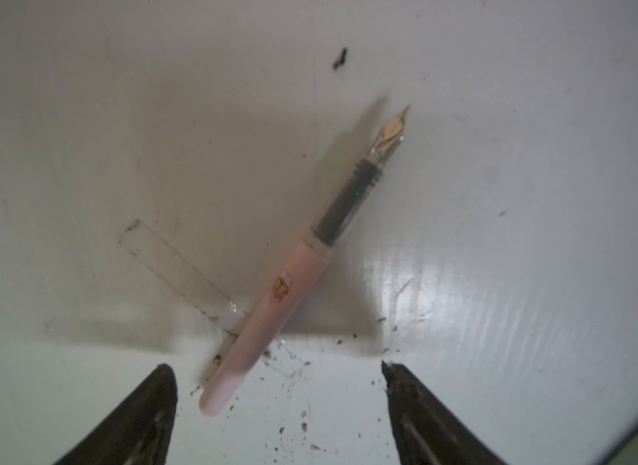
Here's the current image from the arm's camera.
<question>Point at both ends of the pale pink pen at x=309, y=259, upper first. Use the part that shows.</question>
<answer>x=412, y=107 and x=204, y=414</answer>
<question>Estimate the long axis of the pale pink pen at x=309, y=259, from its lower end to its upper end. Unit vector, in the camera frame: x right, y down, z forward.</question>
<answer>(0.57, -0.80, -0.17)</answer>
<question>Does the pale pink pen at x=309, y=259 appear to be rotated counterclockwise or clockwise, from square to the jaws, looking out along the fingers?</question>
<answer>clockwise</answer>
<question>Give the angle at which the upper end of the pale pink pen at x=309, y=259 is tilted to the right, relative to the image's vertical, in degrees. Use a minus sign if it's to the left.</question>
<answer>34</answer>
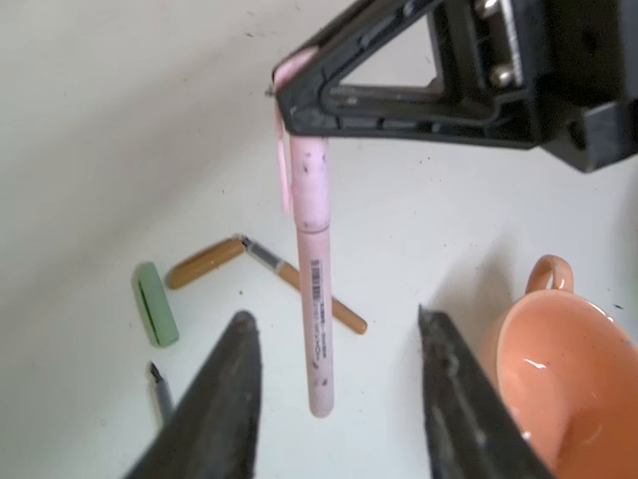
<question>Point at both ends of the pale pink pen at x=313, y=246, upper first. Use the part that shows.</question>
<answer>x=304, y=105 and x=323, y=417</answer>
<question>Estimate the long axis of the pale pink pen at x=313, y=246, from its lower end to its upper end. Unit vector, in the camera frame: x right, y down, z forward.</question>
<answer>(-0.06, -0.80, -0.59)</answer>
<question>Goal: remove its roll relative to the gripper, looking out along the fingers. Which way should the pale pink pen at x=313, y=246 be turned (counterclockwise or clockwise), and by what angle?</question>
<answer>turn it 2° clockwise</answer>
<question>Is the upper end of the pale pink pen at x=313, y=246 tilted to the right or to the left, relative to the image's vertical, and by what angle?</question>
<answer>3° to the left</answer>
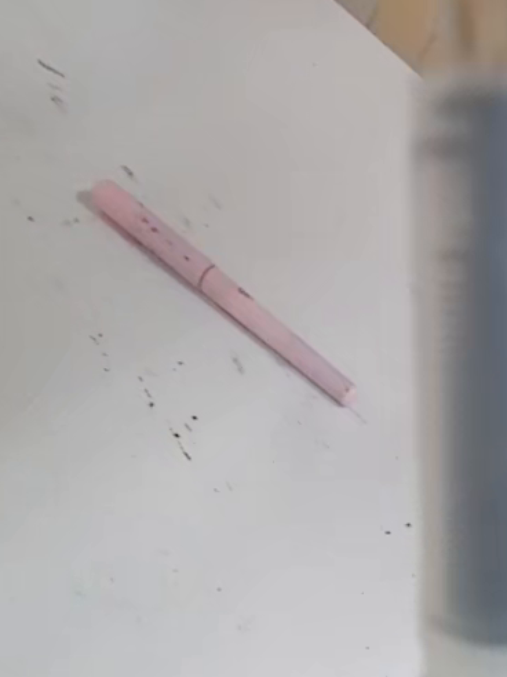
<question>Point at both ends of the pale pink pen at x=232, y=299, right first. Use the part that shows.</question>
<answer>x=353, y=400 and x=94, y=185</answer>
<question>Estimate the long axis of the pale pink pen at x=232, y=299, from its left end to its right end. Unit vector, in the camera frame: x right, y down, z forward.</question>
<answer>(0.75, 0.56, -0.36)</answer>
